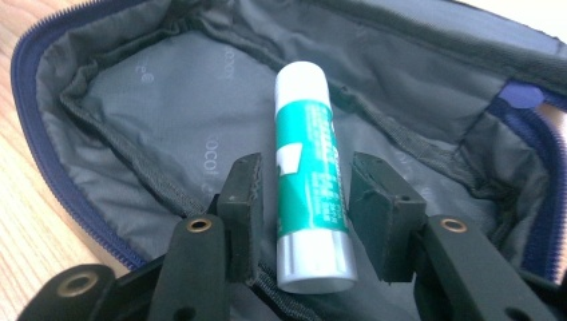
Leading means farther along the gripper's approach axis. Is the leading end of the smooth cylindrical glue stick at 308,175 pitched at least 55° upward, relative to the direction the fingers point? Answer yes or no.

no

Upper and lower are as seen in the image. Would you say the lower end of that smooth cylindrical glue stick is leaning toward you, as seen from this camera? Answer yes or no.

yes

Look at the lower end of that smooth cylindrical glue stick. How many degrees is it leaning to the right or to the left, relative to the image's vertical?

to the right by 4°

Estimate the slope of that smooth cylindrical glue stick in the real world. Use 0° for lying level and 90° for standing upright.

1°

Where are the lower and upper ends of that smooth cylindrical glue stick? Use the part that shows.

316,292 and 300,61

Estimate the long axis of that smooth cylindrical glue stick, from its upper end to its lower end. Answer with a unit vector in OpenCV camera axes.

x=0.02, y=0.85, z=-0.53

